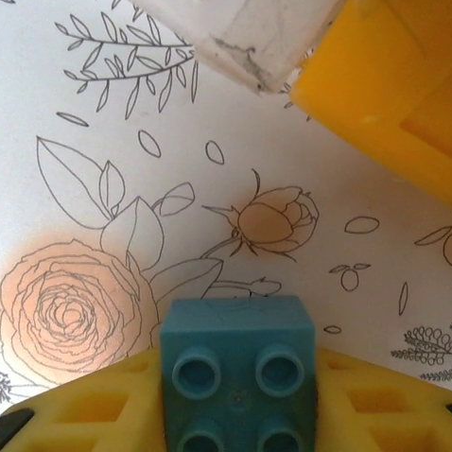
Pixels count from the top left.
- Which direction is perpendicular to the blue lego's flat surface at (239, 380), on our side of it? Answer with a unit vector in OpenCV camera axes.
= x=-0.01, y=0.09, z=-1.00
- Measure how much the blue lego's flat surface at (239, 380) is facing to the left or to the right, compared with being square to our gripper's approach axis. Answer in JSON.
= {"direction": "none", "degrees": 0}
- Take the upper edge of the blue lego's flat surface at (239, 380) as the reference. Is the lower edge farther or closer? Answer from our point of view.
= farther
